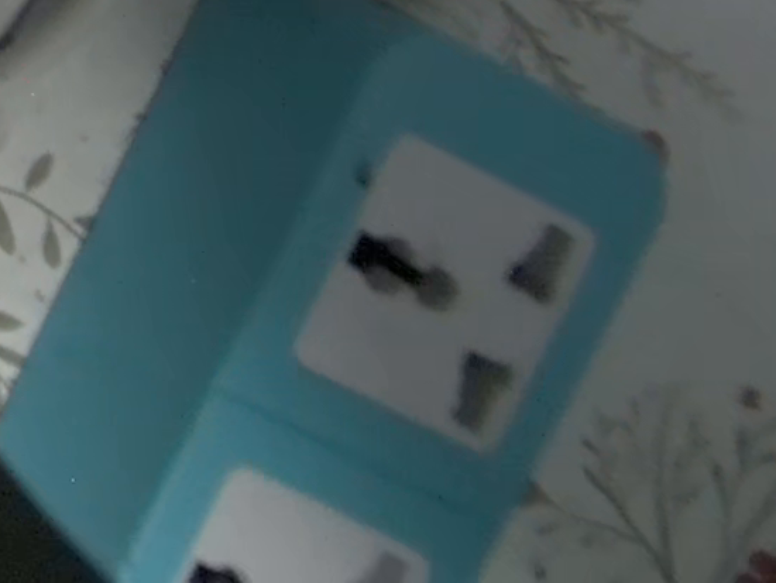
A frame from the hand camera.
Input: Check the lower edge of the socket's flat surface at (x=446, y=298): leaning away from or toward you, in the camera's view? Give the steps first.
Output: Normal (right, down, forward): (0.63, 0.43, -0.64)
Result: Away
